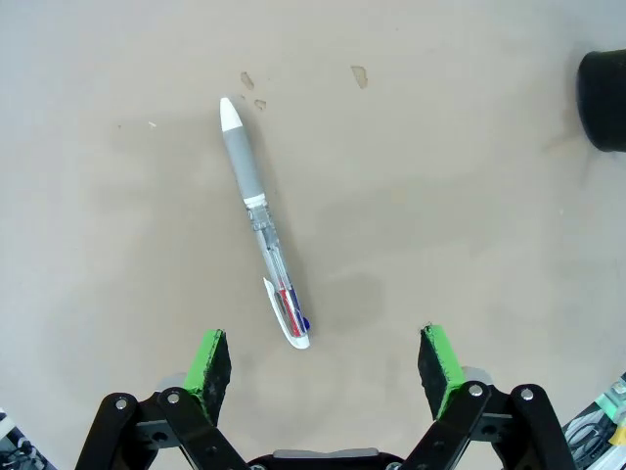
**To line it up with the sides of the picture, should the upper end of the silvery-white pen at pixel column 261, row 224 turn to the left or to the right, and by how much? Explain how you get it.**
Ends: upper column 226, row 97; lower column 300, row 349
Result: Turn it 16 degrees to the right

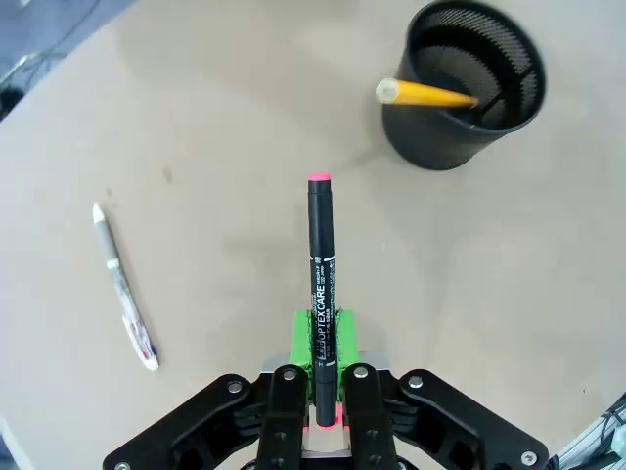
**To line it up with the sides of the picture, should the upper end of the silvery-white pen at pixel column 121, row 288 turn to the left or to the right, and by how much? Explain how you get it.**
Ends: upper column 96, row 203; lower column 153, row 370
Result: Turn it 19 degrees to the right

